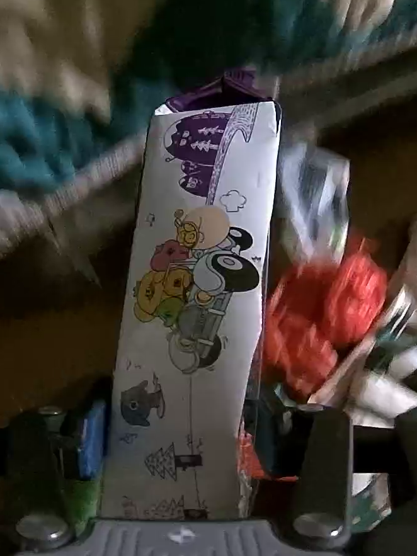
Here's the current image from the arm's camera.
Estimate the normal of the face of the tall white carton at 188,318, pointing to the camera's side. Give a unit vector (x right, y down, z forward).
(-0.18, -0.28, -0.94)
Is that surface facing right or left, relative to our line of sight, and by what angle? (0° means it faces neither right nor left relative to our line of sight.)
Left by 13°
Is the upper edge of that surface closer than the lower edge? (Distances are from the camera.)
Nope
